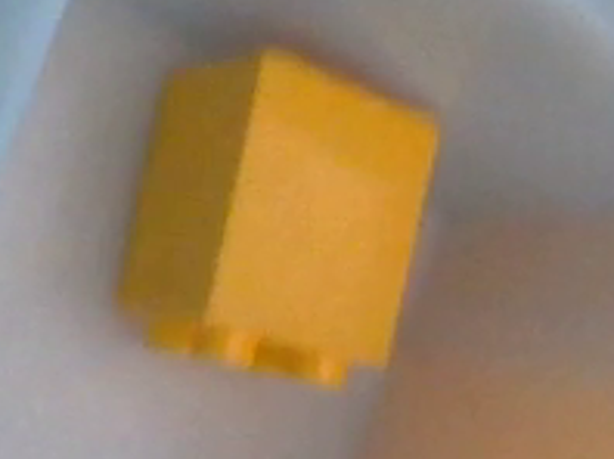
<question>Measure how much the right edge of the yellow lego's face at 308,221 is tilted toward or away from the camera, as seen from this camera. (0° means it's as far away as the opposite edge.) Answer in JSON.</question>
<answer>{"direction": "away", "degrees": 30}</answer>
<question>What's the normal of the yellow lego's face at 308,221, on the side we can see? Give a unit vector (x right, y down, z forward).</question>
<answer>x=0.50, y=0.00, z=-0.87</answer>
